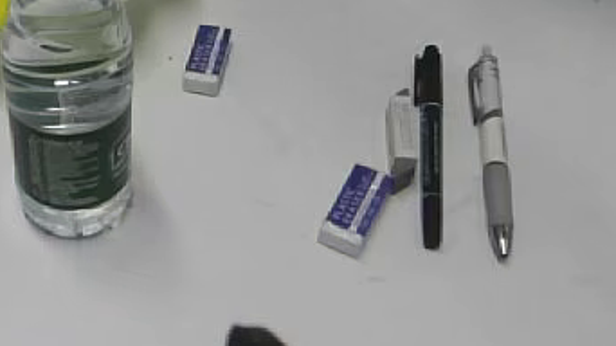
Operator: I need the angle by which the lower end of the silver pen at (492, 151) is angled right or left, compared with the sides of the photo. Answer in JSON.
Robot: {"direction": "right", "degrees": 6}
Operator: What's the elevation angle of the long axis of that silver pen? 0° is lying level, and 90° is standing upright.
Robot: 1°
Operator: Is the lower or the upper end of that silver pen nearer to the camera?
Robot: the lower end
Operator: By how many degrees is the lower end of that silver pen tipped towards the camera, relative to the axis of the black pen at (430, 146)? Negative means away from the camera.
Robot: 2
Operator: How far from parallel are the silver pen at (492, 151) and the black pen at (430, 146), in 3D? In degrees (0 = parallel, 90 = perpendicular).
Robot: 3°
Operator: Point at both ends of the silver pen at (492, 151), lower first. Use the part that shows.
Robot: (505, 258) and (481, 46)
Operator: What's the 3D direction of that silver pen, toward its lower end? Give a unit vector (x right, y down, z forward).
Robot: x=-0.05, y=0.74, z=-0.67
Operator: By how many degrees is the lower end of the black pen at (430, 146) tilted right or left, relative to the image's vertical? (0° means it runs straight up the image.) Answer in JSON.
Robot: {"direction": "right", "degrees": 2}
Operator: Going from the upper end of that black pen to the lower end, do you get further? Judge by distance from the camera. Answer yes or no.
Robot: no
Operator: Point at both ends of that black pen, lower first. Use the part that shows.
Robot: (434, 247) and (427, 45)
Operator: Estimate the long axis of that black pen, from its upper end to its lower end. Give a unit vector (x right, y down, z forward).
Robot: x=-0.06, y=0.76, z=-0.64
